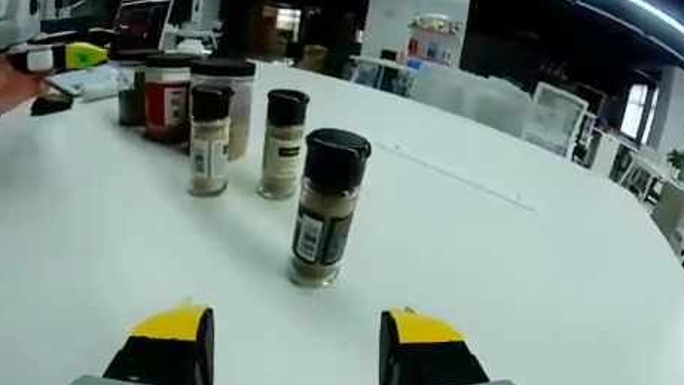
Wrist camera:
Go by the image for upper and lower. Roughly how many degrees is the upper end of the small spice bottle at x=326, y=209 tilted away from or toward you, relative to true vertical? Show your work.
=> Ends: upper x=341, y=130; lower x=309, y=287
Axis, lower to upper (right, down, forward): [0.19, -0.89, -0.41]
Up: [0.20, -0.86, -0.47]
Result: Away by 4 degrees
